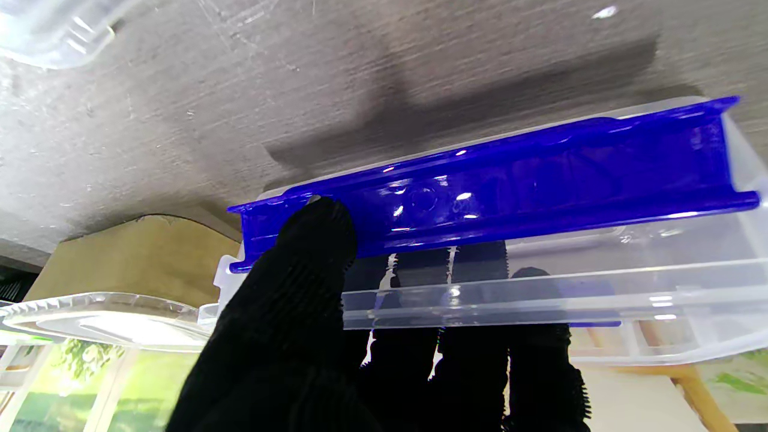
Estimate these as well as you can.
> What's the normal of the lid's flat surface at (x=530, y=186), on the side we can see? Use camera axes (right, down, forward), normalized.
x=-0.36, y=0.08, z=-0.93
